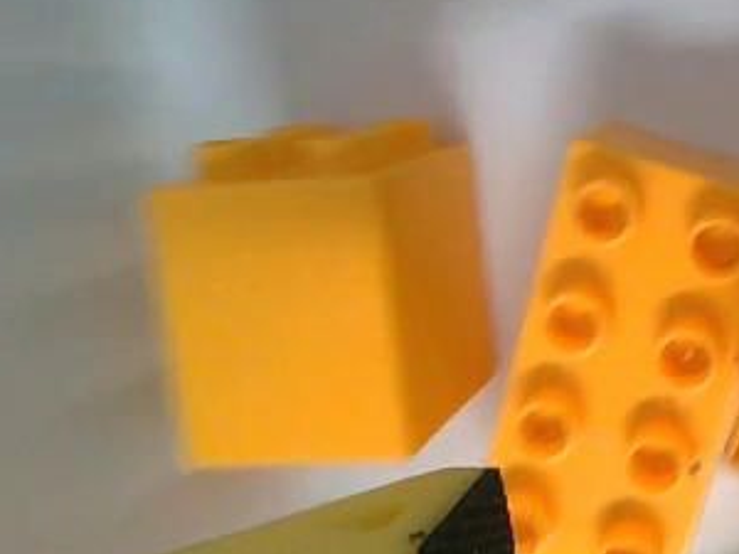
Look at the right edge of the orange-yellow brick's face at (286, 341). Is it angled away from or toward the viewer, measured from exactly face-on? toward
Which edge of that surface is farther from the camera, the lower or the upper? lower
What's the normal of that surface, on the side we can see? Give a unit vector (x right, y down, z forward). (-0.44, 0.27, -0.86)
